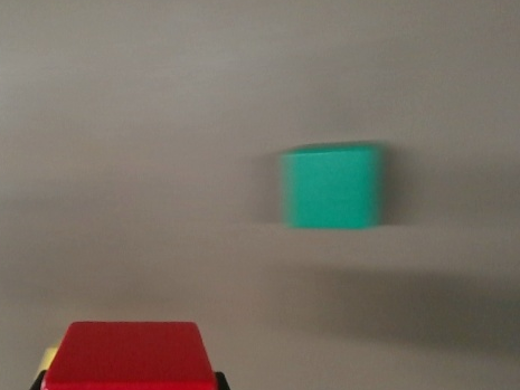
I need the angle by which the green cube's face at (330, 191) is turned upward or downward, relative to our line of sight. Down by 8 degrees
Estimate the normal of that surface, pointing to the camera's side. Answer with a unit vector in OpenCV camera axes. x=-0.24, y=0.14, z=-0.96
